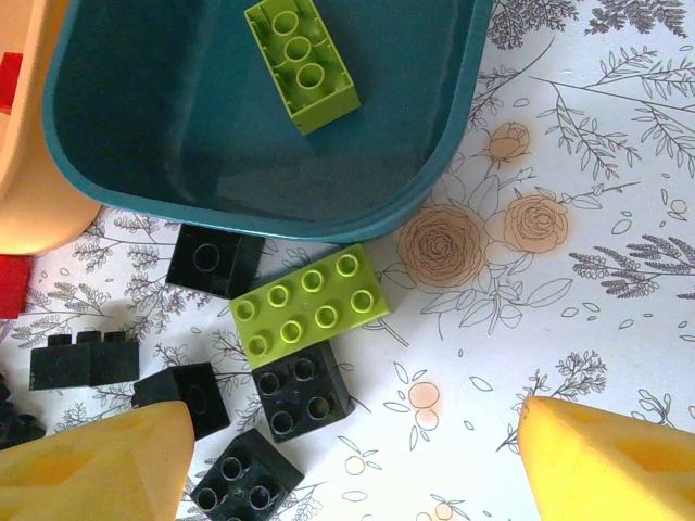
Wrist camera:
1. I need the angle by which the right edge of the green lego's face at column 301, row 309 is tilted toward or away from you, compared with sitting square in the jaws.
12 deg toward
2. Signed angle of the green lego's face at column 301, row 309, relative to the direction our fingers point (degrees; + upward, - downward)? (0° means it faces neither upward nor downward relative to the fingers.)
34
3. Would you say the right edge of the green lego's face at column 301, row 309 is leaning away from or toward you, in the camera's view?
toward
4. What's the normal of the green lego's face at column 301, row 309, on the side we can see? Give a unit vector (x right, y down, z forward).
(-0.21, -0.15, -0.97)
